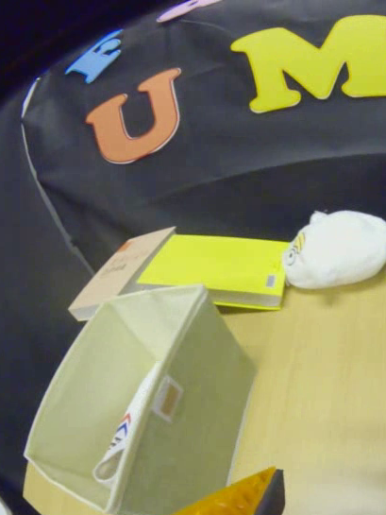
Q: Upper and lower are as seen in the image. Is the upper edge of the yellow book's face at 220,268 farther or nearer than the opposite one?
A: Farther.
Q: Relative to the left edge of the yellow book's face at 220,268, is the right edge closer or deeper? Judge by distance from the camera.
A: Closer.
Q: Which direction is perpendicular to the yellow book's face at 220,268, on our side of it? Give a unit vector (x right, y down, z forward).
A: [-0.15, -0.79, -0.59]
